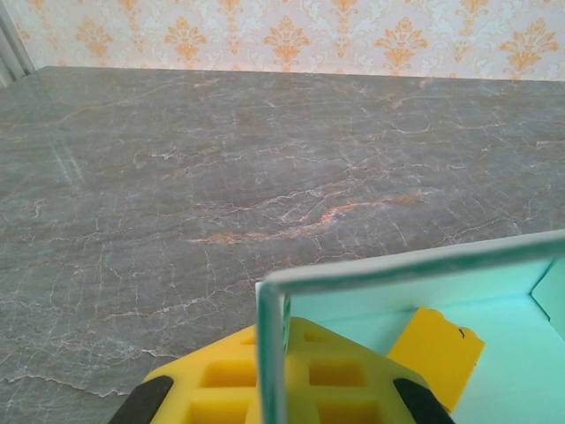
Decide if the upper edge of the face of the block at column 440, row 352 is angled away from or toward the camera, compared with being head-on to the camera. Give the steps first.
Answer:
Normal (right, down, forward): x=-0.03, y=-0.57, z=-0.82
Result: away
